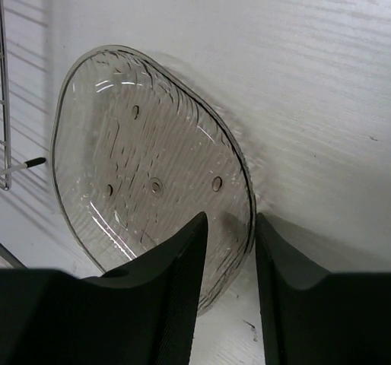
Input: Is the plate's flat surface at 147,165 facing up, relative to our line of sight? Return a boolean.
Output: False
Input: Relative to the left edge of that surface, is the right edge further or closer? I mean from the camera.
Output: Closer
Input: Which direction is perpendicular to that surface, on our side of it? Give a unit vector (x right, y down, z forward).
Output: x=-0.59, y=0.26, z=-0.76
